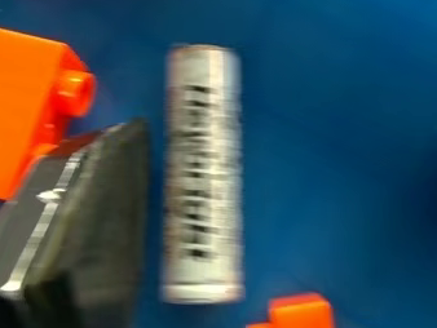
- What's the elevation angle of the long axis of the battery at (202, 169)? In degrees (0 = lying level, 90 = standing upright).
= 4 degrees
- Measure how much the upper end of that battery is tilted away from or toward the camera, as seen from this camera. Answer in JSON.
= {"direction": "away", "degrees": 3}
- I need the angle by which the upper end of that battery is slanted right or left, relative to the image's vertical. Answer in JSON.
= {"direction": "right", "degrees": 2}
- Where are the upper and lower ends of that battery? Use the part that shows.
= (206, 45) and (197, 302)
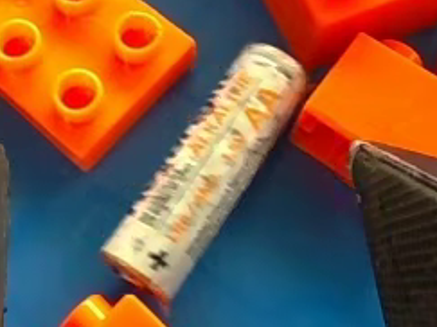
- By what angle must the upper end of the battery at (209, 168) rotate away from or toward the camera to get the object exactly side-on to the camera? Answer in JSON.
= {"turn": "toward", "degrees": 17}
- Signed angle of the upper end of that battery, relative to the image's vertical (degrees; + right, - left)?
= 35
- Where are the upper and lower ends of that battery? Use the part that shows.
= (287, 54) and (130, 282)
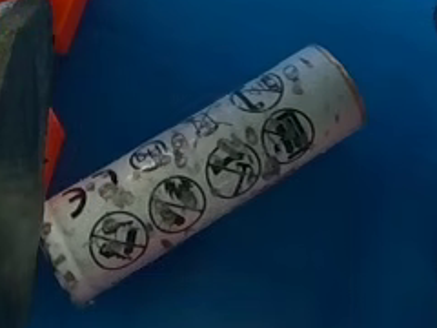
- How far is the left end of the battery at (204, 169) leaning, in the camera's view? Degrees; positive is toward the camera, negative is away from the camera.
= 7
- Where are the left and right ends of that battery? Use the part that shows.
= (51, 265) and (349, 76)
